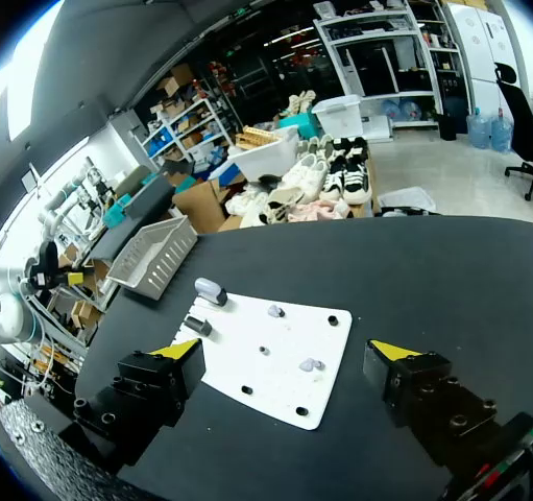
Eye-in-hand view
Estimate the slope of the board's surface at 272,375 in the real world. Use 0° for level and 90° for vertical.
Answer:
0°
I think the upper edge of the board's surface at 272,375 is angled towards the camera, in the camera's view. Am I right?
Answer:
no
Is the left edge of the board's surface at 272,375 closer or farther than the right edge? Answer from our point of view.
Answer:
farther
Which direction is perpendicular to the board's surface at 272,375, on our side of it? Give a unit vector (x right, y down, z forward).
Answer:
(-0.44, -0.67, -0.60)
